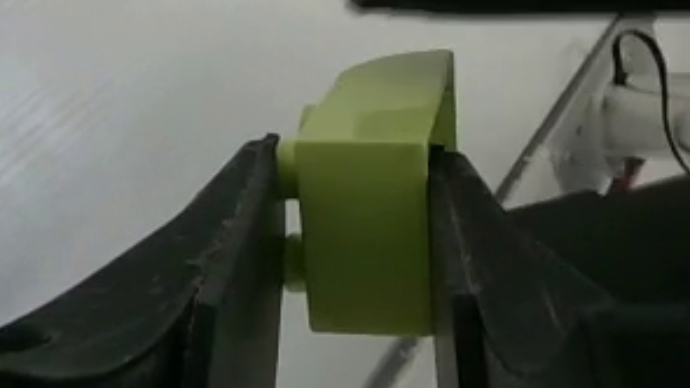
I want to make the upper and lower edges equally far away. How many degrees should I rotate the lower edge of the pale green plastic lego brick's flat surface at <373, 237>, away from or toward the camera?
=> turn it 26 deg toward the camera
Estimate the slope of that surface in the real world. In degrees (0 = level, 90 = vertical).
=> 60 deg
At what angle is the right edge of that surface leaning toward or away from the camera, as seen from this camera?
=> 7 deg toward
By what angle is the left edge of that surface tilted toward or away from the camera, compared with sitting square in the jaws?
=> 5 deg away
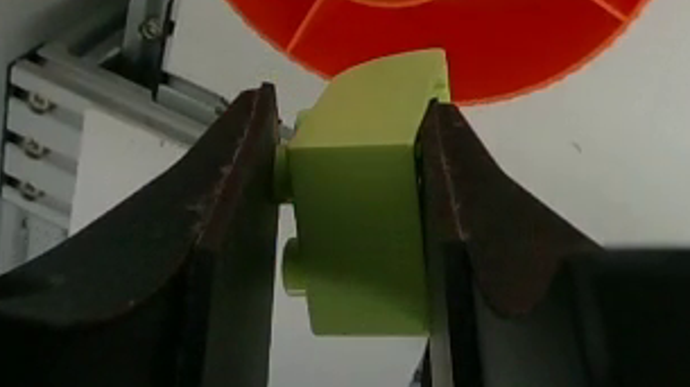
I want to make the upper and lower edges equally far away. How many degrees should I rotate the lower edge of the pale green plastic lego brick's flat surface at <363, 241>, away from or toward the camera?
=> turn it 29 deg toward the camera
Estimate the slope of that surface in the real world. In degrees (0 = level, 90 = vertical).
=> 10 deg
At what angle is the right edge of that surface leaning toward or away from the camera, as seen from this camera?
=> 16 deg toward
